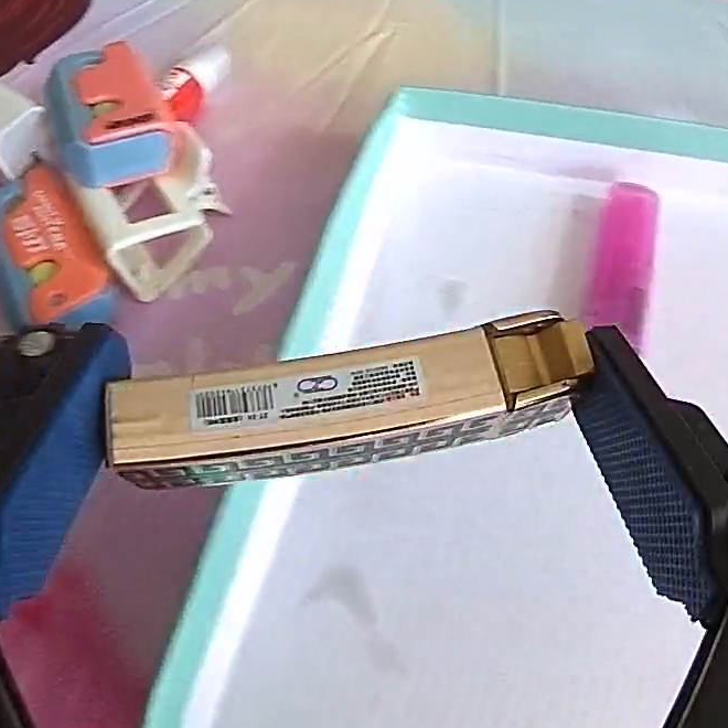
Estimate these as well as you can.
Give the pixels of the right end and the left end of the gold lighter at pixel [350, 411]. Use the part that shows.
[591, 355] and [106, 444]
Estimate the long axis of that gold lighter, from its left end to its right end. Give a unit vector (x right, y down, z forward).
(0.98, -0.19, 0.07)
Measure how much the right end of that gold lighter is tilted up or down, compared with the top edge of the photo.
Up by 10 deg
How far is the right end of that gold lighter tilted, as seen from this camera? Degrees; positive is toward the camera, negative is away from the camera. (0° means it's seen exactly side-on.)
-2
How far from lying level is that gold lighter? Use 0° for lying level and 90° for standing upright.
1 deg
